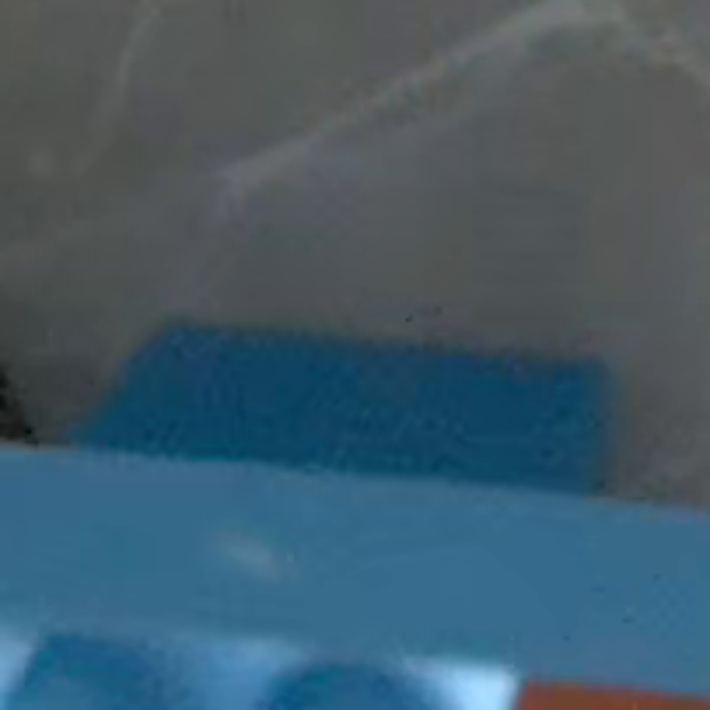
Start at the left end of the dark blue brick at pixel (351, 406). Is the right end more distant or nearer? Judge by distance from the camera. nearer
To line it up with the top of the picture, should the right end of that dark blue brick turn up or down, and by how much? turn it 5° up
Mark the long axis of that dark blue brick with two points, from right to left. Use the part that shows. (616, 426) and (86, 385)
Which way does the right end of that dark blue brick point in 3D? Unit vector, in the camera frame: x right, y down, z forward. x=0.98, y=0.07, z=-0.19
